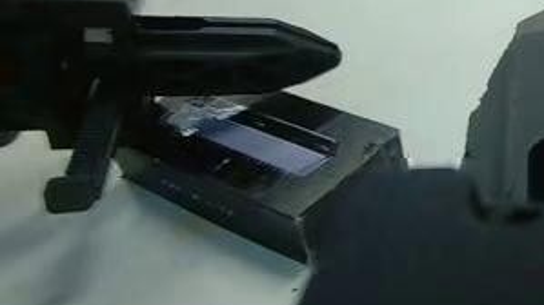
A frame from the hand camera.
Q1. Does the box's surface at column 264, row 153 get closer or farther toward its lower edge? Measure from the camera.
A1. Closer.

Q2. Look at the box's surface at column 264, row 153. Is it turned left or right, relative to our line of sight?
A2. Left.

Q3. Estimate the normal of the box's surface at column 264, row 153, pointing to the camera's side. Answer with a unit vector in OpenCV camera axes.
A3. (-0.29, -0.74, -0.61)

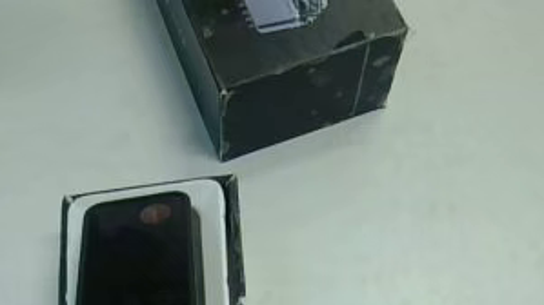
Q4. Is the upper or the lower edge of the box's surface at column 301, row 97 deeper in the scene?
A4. Lower.

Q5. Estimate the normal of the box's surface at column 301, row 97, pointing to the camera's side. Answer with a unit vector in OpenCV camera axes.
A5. (0.36, 0.67, -0.65)

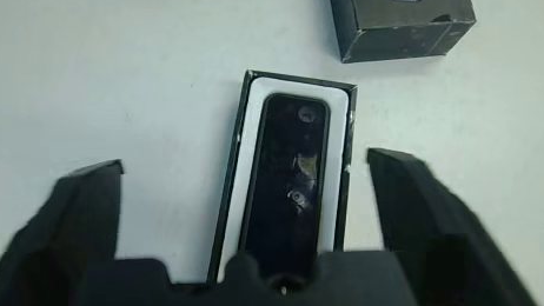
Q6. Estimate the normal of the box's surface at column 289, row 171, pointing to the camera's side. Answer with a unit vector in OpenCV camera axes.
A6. (0.06, -0.29, -0.95)

